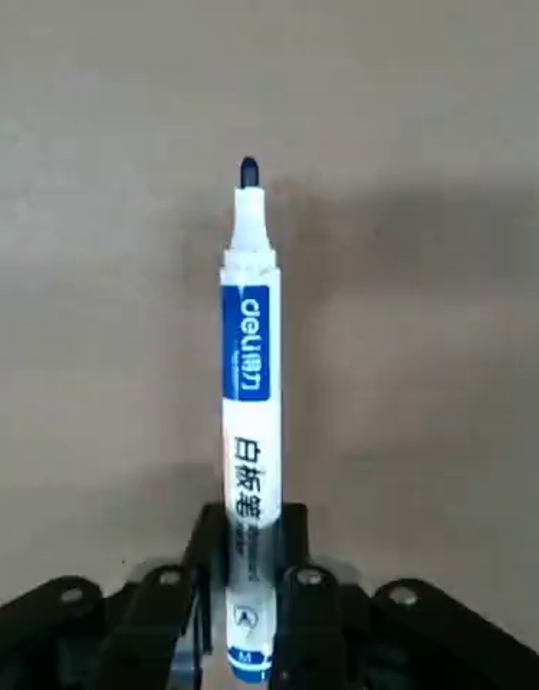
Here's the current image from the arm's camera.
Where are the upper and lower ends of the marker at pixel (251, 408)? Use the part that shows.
(250, 157) and (252, 682)
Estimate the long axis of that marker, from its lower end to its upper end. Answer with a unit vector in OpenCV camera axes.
[0.00, -0.99, -0.12]
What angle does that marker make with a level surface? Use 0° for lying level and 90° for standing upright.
5°
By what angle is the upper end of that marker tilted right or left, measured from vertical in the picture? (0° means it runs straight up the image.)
0°
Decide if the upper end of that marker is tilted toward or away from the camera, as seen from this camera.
toward
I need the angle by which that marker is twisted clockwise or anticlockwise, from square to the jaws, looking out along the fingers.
clockwise by 1°
